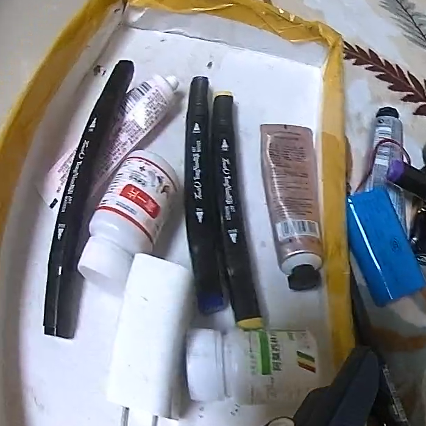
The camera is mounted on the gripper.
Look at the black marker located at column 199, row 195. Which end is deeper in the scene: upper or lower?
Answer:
Upper.
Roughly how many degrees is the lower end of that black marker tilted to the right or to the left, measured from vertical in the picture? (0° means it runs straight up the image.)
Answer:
3 degrees right.
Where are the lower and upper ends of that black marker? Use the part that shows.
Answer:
column 214, row 312 and column 201, row 76
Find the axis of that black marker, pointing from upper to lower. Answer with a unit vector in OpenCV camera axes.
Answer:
(0.11, 0.88, -0.47)
